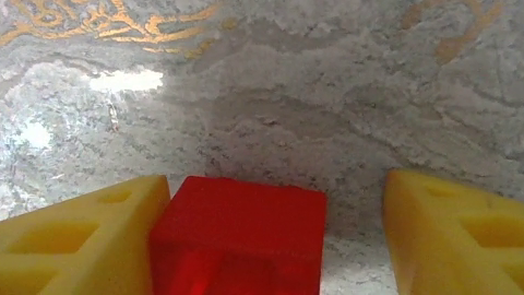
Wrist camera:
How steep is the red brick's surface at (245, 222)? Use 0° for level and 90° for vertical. 90°
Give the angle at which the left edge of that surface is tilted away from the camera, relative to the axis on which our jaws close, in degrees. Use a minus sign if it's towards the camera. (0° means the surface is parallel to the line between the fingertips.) -2
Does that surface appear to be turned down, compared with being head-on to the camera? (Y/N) N
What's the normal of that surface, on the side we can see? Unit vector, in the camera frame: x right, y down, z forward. (0.01, -0.86, -0.51)
